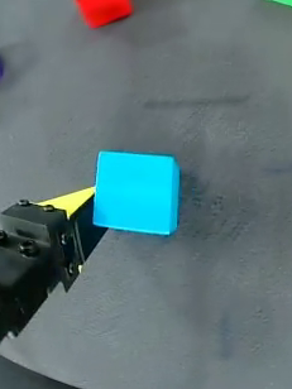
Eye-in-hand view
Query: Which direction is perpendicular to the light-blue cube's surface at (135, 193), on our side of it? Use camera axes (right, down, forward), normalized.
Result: (-0.18, -0.03, -0.98)
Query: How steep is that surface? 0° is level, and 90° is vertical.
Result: 2 deg
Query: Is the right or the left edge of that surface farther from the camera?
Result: left
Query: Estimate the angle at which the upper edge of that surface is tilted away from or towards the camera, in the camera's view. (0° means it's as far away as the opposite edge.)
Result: 2 deg away
